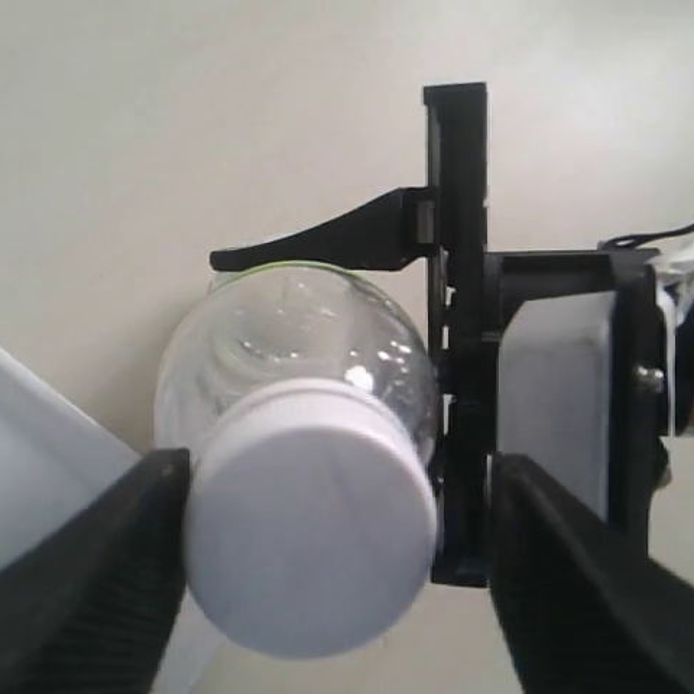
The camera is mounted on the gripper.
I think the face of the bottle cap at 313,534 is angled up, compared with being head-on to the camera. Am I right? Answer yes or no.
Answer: no
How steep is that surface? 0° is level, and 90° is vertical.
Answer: 25°
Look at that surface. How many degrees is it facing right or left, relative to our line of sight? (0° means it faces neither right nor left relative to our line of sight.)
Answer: right by 1°
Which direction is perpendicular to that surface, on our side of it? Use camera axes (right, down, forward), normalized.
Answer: [0.07, 0.12, -0.99]
